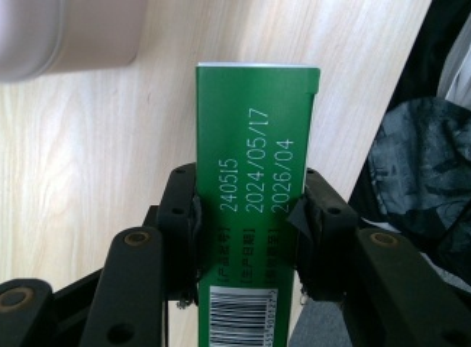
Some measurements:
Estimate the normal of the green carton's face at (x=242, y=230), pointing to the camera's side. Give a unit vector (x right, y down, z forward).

(0.03, 0.26, -0.97)

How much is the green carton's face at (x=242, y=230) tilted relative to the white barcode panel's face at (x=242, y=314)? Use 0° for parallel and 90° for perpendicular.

1°.

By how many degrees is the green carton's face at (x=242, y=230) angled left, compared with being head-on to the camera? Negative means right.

-3

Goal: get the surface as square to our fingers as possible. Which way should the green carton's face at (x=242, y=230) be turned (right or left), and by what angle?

Turn it right by 2°.

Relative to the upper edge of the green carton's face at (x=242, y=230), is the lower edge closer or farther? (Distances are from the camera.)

Farther.

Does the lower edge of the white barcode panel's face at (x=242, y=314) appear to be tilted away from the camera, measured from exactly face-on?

Yes.

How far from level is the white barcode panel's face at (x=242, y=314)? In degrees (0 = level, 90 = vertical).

5°.

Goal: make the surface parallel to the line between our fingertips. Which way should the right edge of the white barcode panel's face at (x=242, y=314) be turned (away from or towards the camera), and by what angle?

Turn it away from the camera by 2°.

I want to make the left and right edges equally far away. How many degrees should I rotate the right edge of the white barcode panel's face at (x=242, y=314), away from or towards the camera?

Turn it towards the camera by 3°.

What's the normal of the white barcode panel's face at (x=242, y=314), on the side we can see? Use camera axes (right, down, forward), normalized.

(0.03, 0.25, -0.97)

